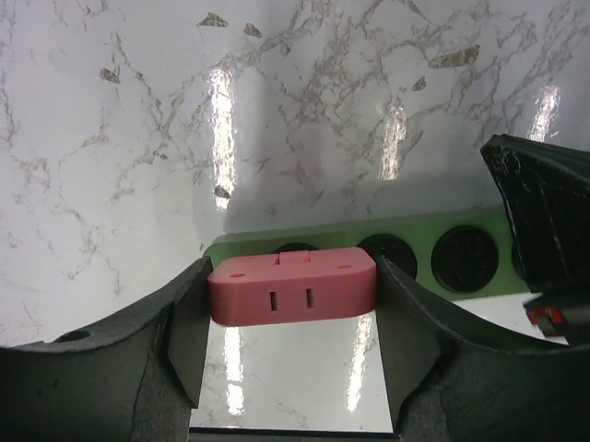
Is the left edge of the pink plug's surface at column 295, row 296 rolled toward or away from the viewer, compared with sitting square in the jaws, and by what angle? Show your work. Normal (right, down, forward): (-0.01, 0.05, -1.00)
Line between the fingertips: (1.00, -0.01, -0.02)
Result: 0 degrees.
